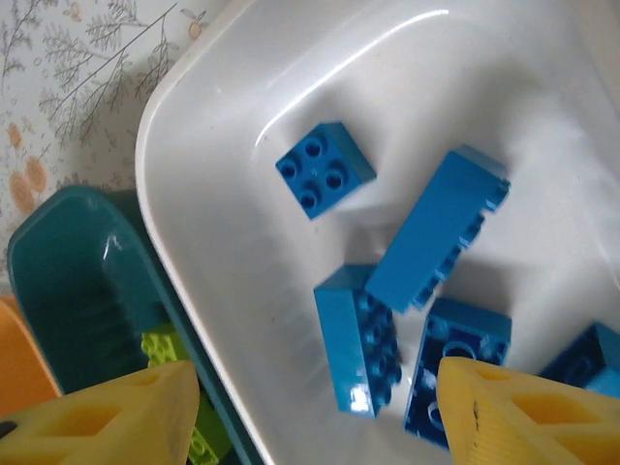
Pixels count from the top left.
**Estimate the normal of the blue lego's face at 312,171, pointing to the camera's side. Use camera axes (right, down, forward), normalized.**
(-0.41, 0.26, -0.88)

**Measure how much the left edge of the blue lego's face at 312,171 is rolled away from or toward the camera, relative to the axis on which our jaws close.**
Away from the camera by 24°.

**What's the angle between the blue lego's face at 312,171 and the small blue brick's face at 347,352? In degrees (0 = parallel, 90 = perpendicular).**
4°.

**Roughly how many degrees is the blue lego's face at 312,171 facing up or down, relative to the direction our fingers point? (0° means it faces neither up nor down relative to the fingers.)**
Up by 9°.

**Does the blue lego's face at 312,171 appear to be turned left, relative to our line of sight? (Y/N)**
Y

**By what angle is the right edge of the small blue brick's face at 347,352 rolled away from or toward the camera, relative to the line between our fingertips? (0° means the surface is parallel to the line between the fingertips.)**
Toward the camera by 28°.

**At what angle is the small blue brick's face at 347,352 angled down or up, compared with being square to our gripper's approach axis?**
Up by 8°.

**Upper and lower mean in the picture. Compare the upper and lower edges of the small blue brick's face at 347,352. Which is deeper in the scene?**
The lower edge.

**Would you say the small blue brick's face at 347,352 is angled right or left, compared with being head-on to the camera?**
Left.

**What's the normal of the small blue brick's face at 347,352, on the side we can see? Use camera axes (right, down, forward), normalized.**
(-0.47, 0.27, -0.84)

